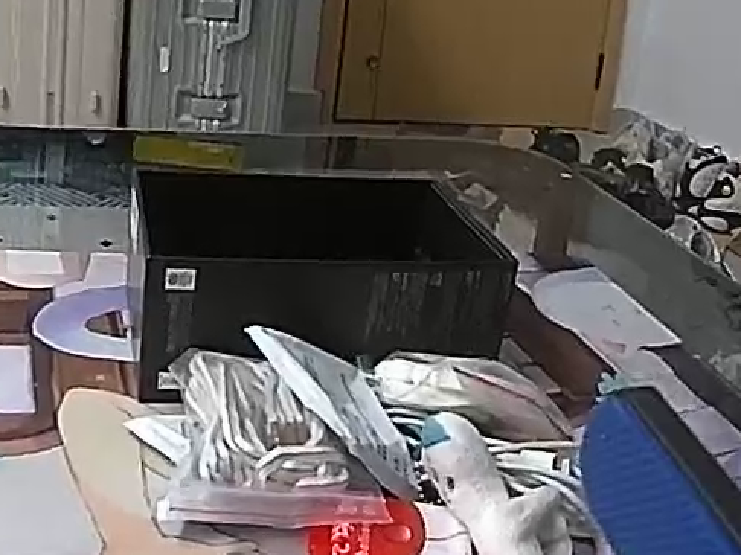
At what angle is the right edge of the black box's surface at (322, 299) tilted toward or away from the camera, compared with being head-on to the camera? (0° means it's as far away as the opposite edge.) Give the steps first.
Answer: Normal (right, down, forward): (0.31, 0.41, -0.86)
Result: Away by 17°
